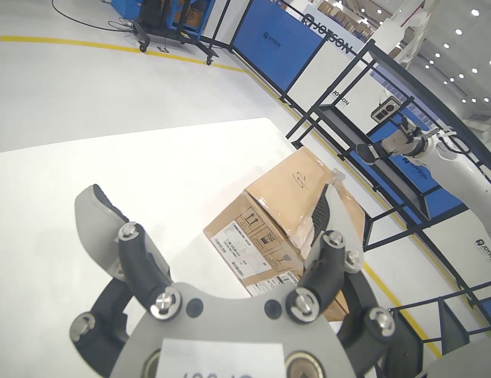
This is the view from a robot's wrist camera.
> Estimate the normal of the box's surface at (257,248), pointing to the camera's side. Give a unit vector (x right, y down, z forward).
[-0.56, 0.36, -0.75]
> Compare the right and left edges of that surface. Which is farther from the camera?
Left.
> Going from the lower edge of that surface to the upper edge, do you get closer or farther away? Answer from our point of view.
Closer.
